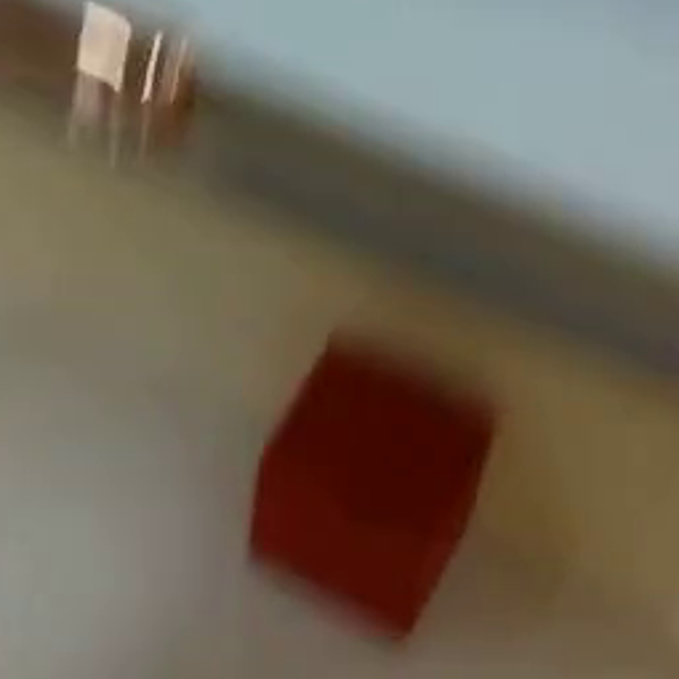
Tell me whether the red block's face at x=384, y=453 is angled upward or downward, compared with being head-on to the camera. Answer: up
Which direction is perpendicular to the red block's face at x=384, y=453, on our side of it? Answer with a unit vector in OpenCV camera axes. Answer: (0.06, -0.60, -0.80)
